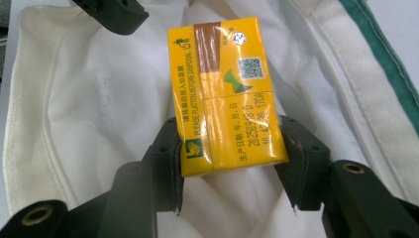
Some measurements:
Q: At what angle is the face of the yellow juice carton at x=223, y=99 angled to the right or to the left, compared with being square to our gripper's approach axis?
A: to the left by 3 degrees
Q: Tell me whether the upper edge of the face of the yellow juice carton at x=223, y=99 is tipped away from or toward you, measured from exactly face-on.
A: away from me
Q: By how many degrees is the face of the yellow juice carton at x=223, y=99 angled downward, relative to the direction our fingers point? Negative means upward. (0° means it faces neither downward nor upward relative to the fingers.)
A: -26
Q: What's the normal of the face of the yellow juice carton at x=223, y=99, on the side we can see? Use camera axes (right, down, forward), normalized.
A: (-0.03, -0.15, -0.99)
